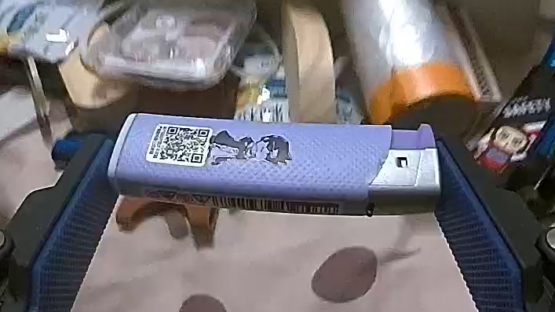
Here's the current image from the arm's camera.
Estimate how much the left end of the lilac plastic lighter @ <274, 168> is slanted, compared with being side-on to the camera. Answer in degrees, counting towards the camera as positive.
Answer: -3
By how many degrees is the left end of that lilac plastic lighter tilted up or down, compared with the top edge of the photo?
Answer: Up by 4°
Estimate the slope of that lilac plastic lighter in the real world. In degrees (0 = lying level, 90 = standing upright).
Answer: 13°
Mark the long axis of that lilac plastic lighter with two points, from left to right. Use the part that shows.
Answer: <110, 150> and <440, 173>
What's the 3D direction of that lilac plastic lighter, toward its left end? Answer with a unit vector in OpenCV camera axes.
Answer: x=-1.00, y=-0.07, z=0.05
